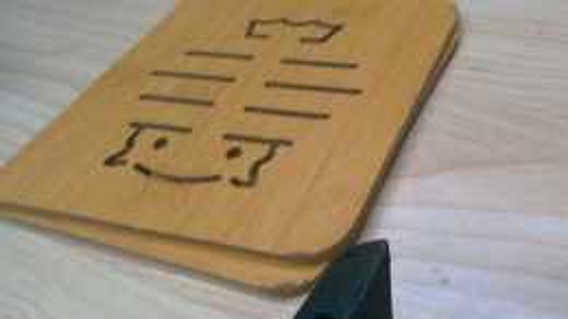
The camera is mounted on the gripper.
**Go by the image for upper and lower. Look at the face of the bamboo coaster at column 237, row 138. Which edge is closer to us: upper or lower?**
The lower edge

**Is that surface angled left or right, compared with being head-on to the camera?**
Left

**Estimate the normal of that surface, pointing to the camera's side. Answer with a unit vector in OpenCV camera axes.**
[-0.35, -0.69, -0.64]

